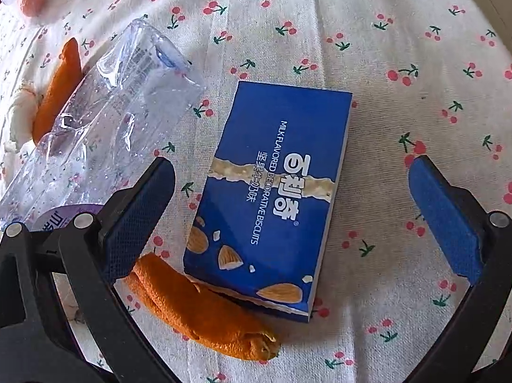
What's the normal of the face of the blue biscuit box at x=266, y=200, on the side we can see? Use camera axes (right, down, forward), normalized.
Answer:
x=-0.30, y=-0.14, z=-0.94
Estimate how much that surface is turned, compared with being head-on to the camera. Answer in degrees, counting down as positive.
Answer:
-7
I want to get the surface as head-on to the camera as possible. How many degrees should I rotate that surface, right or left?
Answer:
Turn it 16° right.
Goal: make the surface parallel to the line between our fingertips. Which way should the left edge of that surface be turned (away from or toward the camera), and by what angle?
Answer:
Turn it 11° toward the camera.
